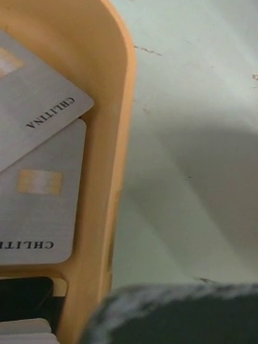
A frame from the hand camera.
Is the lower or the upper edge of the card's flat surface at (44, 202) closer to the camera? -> The lower edge.
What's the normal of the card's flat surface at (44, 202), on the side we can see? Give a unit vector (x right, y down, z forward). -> x=0.22, y=-0.33, z=-0.92
